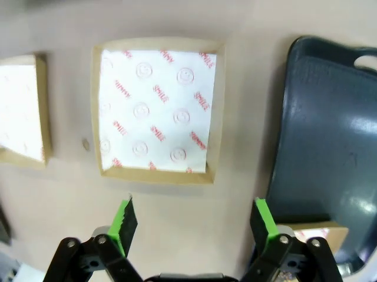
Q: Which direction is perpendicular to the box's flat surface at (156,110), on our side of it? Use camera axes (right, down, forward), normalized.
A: [-0.06, 0.32, -0.95]
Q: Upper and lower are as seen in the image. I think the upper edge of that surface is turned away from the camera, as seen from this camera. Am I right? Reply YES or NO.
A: NO
